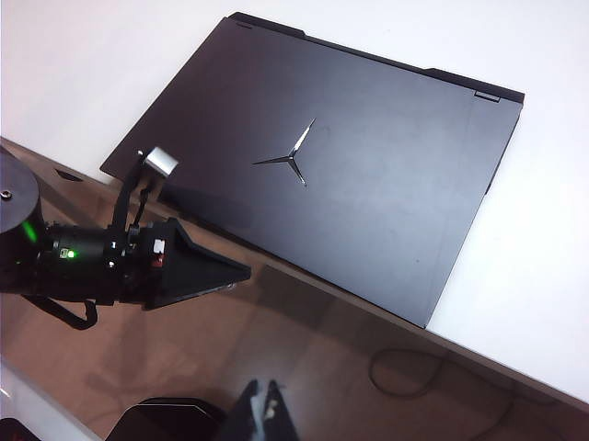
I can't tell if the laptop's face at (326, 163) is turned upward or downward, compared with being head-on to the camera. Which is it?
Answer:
up
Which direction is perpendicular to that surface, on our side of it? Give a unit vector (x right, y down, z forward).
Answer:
x=-0.13, y=-0.44, z=-0.89
